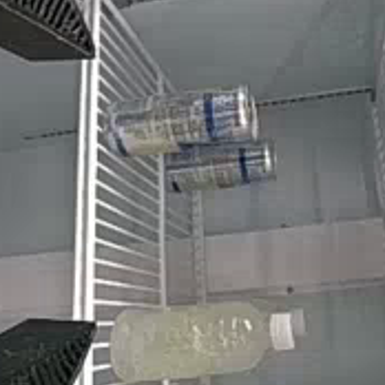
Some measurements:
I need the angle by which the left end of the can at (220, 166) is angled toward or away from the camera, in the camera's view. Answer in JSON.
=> {"direction": "away", "degrees": 13}
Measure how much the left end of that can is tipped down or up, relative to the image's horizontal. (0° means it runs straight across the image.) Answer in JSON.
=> {"direction": "down", "degrees": 8}
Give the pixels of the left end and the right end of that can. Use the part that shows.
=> (166, 173) and (274, 159)
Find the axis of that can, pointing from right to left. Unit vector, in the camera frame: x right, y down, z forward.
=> (-0.95, 0.12, 0.28)
